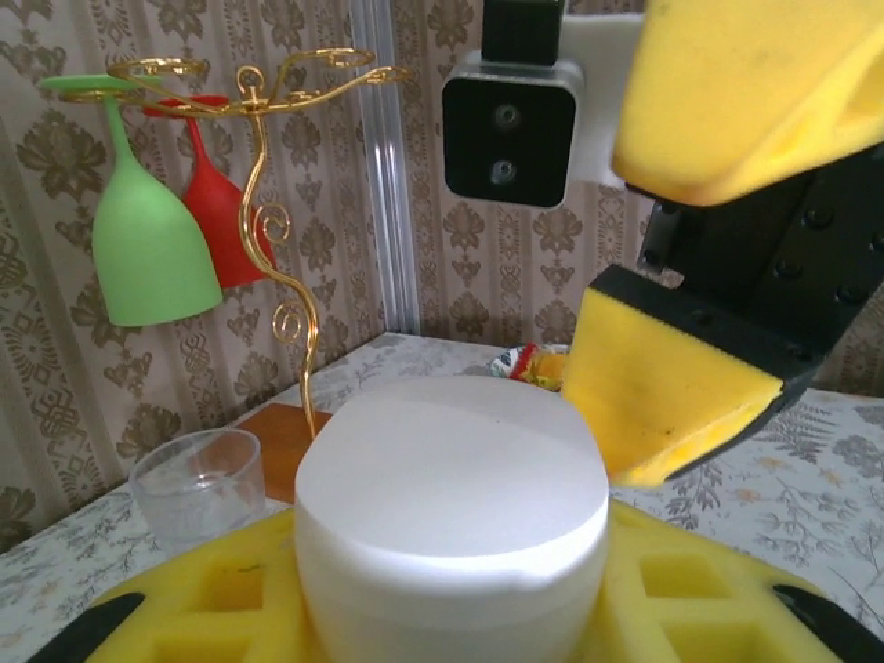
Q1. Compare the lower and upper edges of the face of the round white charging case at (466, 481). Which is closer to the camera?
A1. lower

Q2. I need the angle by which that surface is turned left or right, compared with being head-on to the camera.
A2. right by 5 degrees

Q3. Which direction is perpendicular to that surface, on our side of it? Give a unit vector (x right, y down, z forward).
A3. [0.03, -0.94, -0.33]

